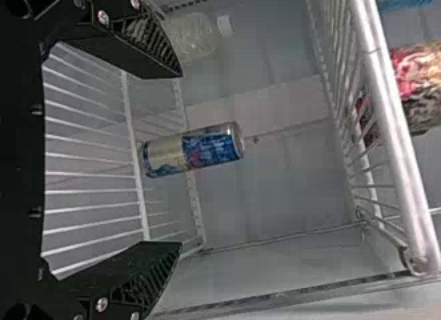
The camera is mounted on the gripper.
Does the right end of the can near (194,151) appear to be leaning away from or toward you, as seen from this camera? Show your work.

Ends: right (242,138); left (142,164)
Axis, left to right (right, down, forward): (0.92, -0.23, -0.33)
Result: toward

